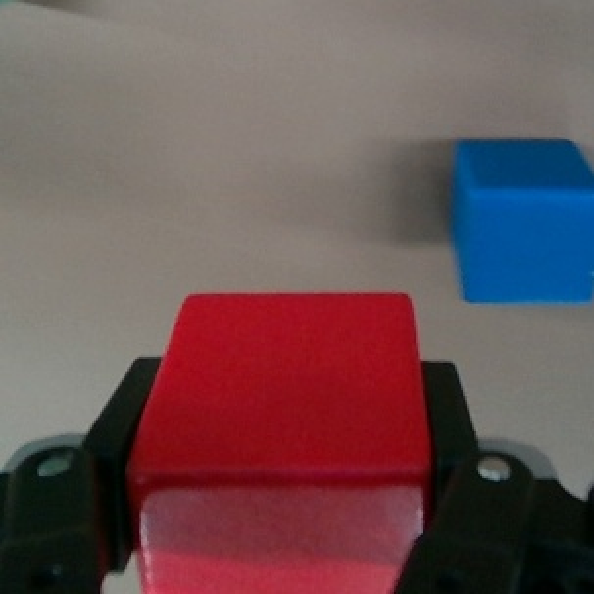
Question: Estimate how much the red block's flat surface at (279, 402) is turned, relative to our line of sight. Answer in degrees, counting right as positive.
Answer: -3

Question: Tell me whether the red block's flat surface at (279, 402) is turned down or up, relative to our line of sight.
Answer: up

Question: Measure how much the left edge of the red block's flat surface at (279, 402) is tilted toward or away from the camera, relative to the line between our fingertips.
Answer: 1° toward the camera

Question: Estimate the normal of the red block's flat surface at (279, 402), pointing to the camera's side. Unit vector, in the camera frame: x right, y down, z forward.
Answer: (-0.03, -0.81, -0.59)

